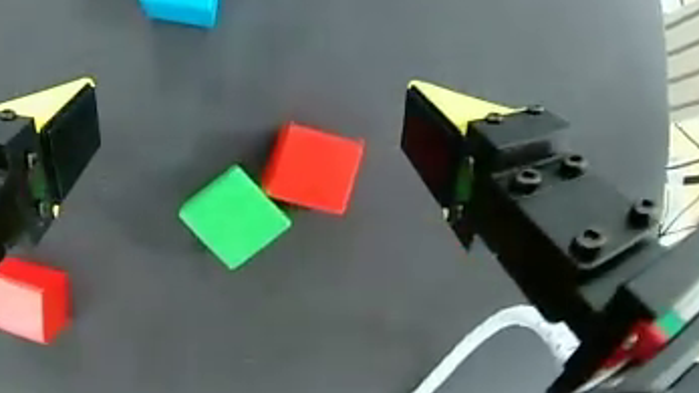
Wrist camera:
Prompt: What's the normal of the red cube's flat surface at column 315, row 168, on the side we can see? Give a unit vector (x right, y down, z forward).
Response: (0.28, 0.14, -0.95)

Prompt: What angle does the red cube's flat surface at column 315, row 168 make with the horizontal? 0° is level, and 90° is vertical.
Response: 1°.

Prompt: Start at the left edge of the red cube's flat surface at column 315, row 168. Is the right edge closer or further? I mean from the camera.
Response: Further.

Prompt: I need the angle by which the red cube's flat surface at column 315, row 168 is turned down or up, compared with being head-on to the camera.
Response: Down by 5°.

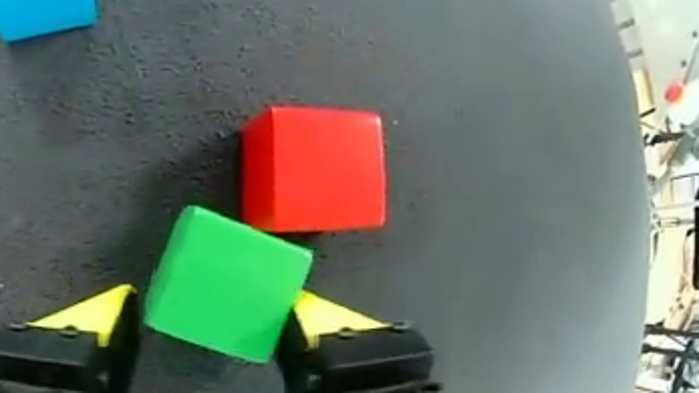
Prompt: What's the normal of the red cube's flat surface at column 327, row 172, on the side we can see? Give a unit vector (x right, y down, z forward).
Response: (0.47, -0.01, -0.88)

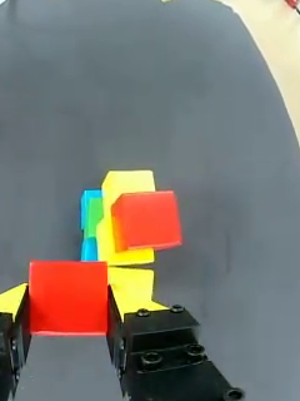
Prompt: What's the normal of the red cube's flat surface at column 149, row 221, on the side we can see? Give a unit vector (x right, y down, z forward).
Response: (0.31, -0.27, -0.91)

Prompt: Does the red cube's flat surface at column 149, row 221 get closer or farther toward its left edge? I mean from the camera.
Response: Closer.

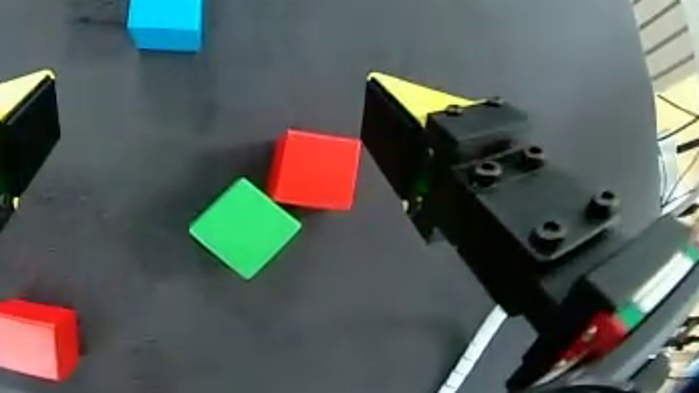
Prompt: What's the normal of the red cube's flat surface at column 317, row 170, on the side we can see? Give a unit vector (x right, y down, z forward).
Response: (0.32, 0.02, -0.95)

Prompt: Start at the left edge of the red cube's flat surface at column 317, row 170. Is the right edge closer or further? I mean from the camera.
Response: Further.

